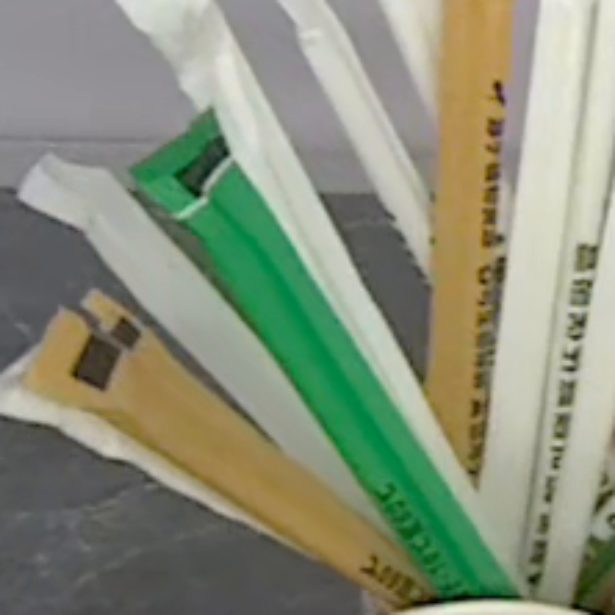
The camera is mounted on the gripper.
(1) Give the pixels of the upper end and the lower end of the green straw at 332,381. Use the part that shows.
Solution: 166,135 and 486,608
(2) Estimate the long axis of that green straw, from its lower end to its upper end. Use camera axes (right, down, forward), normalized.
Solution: x=-0.41, y=-0.67, z=-0.62
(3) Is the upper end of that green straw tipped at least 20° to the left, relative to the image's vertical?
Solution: yes
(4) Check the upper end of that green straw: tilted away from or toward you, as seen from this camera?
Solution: toward
